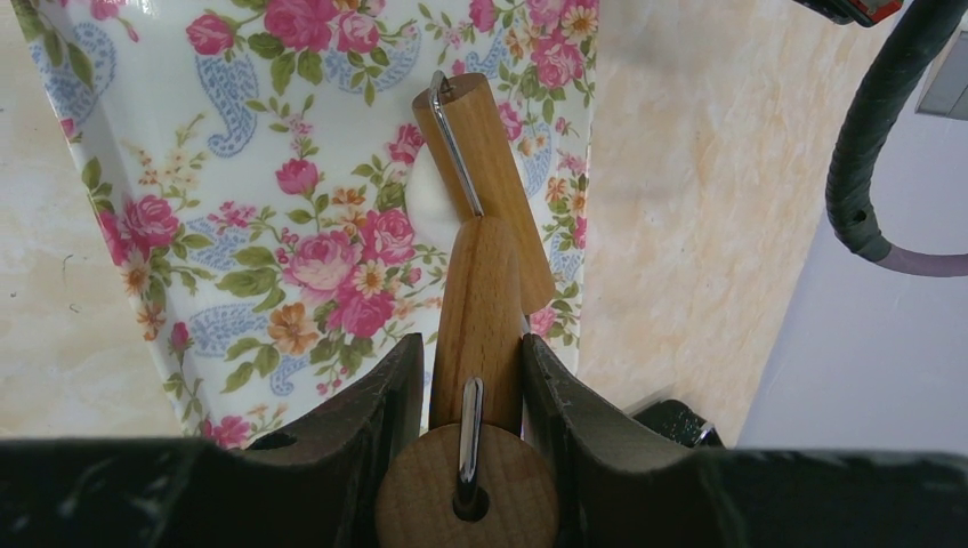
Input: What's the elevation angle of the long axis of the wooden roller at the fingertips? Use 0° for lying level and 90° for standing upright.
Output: 51 deg
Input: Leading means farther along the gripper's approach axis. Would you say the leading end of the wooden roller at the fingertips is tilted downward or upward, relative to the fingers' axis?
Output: down
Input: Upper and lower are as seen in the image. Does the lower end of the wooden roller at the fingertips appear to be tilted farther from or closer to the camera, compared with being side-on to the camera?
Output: closer
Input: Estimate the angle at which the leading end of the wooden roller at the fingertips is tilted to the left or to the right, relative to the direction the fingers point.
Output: right by 2 deg
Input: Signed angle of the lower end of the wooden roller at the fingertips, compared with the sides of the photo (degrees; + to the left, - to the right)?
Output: 2
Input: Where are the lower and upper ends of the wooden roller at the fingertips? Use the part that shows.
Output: (476, 433) and (485, 217)
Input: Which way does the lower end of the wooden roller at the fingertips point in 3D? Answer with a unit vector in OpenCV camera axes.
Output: [-0.02, 0.61, -0.79]
